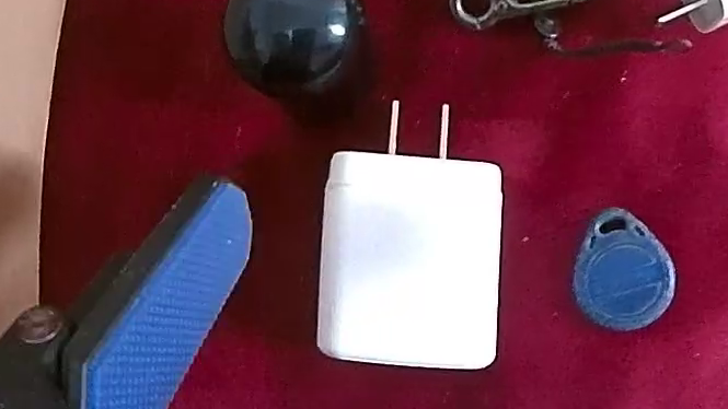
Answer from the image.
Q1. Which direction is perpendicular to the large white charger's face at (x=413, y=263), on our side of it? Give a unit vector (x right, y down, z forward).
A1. (-0.16, -0.04, -0.99)

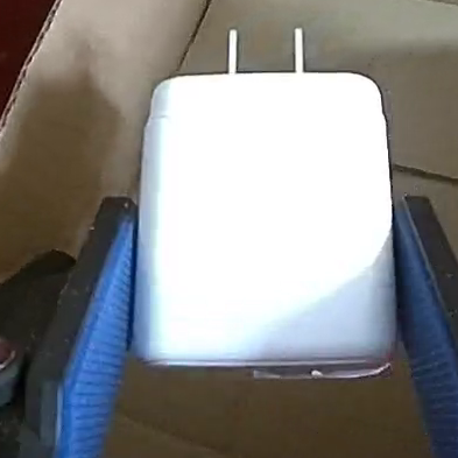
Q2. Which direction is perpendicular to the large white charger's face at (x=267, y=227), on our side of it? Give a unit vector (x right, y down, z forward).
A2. (-0.10, -0.18, -0.98)

